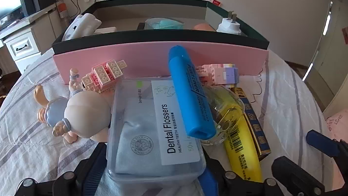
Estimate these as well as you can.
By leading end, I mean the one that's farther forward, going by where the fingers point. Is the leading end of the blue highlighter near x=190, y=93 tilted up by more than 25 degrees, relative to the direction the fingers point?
yes

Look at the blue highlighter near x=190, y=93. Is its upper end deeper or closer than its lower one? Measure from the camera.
deeper

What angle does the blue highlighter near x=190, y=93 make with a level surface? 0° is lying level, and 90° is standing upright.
2 degrees

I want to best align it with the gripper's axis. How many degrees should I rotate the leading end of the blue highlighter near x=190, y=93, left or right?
turn it 3 degrees right

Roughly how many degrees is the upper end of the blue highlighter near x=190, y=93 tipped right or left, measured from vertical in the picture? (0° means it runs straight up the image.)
17 degrees left

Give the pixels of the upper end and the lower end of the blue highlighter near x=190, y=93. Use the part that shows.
x=174, y=46 and x=203, y=140

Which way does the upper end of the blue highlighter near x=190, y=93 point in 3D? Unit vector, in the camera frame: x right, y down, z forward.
(-0.16, -0.75, 0.64)

